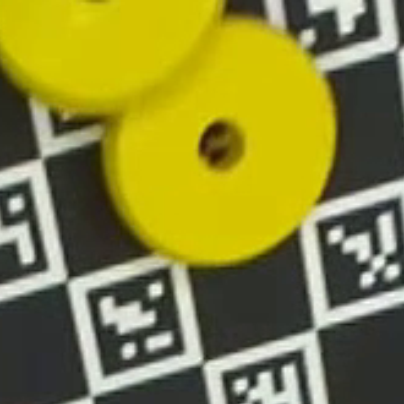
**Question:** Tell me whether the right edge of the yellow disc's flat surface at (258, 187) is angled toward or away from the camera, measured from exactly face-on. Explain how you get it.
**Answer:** Normal (right, down, forward): x=0.29, y=0.11, z=-0.95
Result: away

